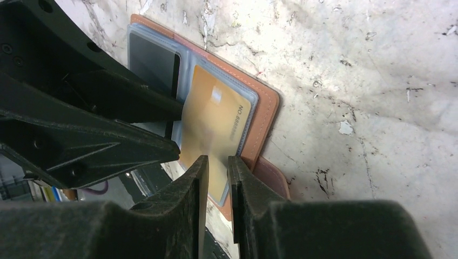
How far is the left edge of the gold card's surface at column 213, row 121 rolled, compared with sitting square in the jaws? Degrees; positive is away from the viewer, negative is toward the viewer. 45
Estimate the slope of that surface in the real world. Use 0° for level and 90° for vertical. 2 degrees
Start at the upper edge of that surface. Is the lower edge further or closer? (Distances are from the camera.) further
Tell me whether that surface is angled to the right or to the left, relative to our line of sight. to the left
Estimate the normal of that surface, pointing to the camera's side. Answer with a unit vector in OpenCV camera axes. [-0.70, 0.21, -0.68]
